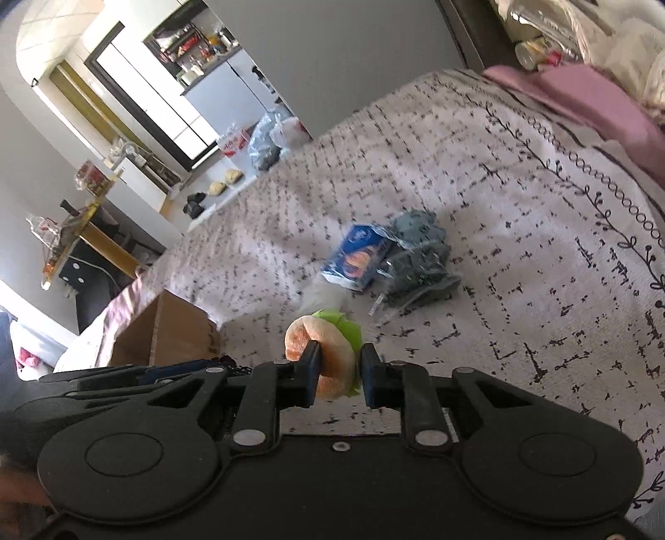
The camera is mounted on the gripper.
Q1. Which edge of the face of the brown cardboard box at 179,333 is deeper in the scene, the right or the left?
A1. right

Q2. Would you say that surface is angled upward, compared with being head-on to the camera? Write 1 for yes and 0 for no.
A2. 1

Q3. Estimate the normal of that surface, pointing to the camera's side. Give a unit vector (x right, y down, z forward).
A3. x=0.78, y=-0.59, z=-0.22

